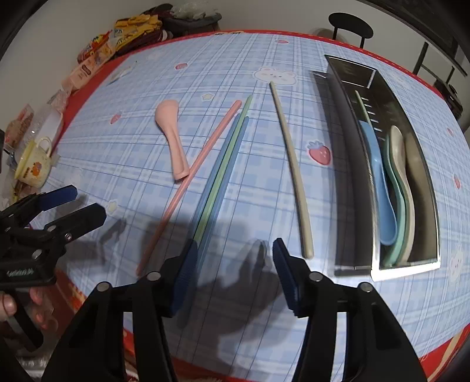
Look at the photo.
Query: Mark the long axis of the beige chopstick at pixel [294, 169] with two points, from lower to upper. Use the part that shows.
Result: [308, 259] and [270, 81]
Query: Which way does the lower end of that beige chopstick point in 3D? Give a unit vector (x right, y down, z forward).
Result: (0.04, 0.92, -0.39)
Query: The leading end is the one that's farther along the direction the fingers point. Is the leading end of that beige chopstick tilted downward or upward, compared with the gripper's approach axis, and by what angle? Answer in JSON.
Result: {"direction": "up", "degrees": 54}
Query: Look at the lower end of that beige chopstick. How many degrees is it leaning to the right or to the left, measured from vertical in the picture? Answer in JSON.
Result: {"direction": "right", "degrees": 12}
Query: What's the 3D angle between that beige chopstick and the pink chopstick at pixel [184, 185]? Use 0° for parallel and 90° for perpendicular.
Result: 30 deg
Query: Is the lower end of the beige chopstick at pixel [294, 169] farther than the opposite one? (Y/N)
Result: N
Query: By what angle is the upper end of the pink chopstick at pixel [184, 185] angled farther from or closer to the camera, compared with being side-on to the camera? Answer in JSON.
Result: {"direction": "farther", "degrees": 12}
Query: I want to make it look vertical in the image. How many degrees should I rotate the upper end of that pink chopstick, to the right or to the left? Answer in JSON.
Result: {"turn": "left", "degrees": 30}
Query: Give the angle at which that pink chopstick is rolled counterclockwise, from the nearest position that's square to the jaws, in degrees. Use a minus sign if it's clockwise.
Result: -30
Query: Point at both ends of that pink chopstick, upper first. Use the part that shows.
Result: [240, 100] and [137, 275]
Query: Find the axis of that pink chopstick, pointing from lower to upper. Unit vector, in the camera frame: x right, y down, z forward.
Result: (0.45, -0.86, 0.25)
